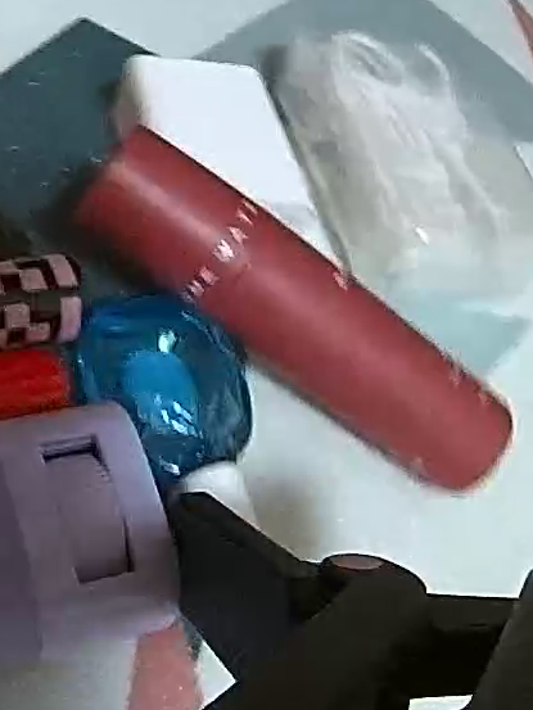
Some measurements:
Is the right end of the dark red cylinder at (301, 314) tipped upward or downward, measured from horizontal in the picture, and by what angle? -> Downward by 39 deg
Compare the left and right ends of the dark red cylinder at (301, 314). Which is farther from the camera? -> The right end
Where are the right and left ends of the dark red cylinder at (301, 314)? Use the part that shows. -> (489, 471) and (104, 163)
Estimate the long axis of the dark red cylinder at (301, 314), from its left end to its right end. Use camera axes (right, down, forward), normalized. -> x=0.76, y=0.58, z=0.29
